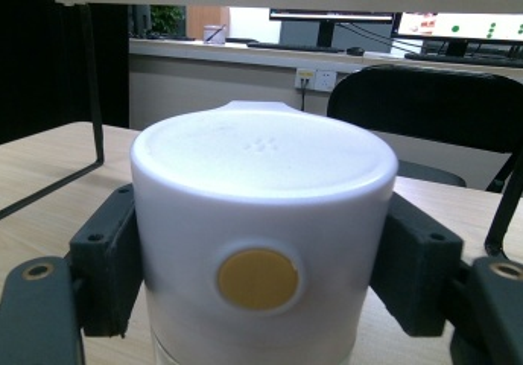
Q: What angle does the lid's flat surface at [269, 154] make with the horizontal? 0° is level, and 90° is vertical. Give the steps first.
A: Normal (right, down, forward): x=0.08, y=-0.87, z=-0.49
Up: x=0.10, y=-0.90, z=-0.43
Result: 4 degrees
